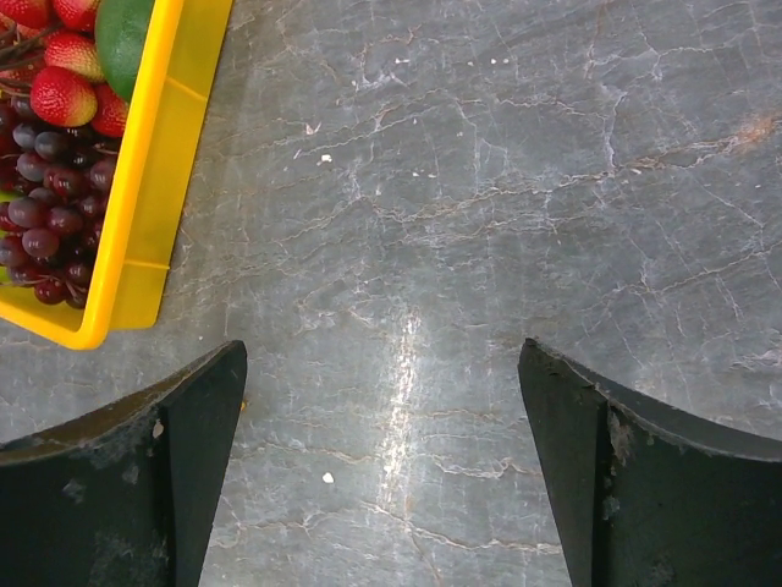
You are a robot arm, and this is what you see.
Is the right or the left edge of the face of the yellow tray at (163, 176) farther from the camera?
right
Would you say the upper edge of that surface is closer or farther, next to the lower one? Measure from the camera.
closer
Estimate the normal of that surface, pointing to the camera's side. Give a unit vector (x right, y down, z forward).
x=0.95, y=0.24, z=-0.22
